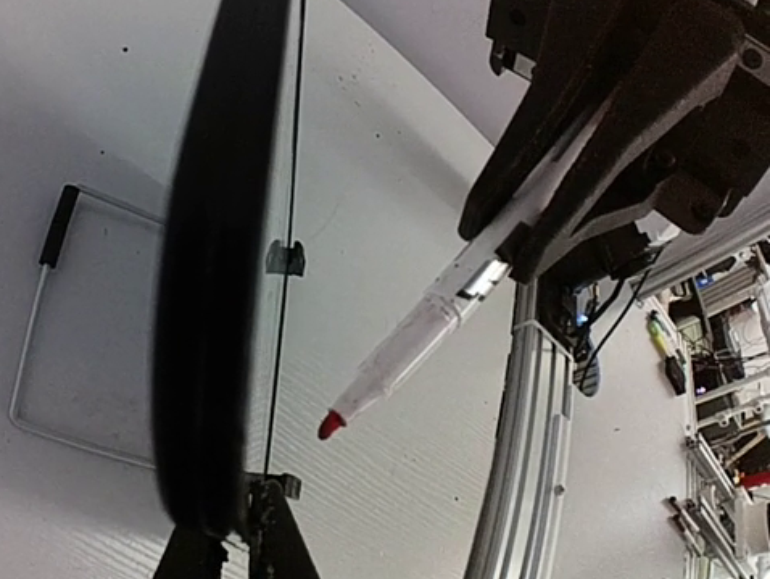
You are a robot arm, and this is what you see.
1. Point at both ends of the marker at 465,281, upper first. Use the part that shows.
593,108 and 322,440
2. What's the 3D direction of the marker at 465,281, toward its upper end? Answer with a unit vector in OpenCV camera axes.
(0.64, -0.69, 0.34)
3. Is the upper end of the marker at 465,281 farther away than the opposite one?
yes
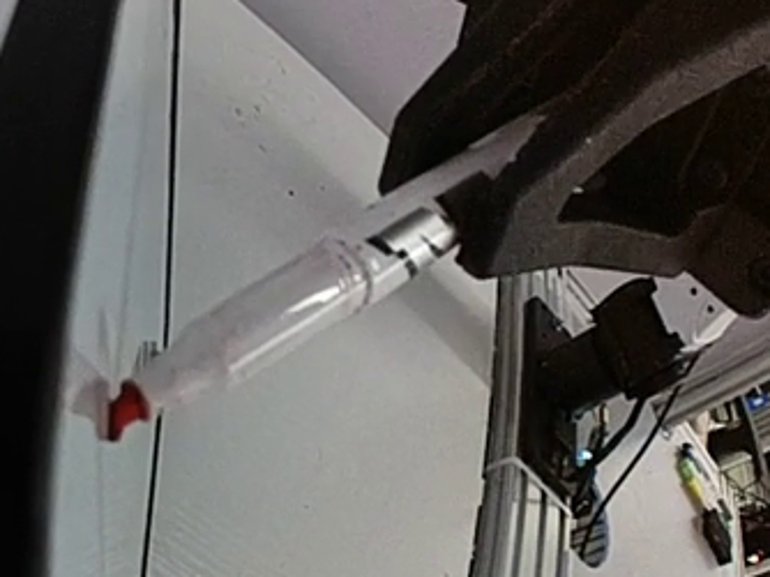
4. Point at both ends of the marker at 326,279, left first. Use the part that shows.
106,432 and 542,118
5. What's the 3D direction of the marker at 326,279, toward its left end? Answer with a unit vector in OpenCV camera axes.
(-0.65, 0.49, -0.58)
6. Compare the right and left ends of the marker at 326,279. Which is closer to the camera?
left
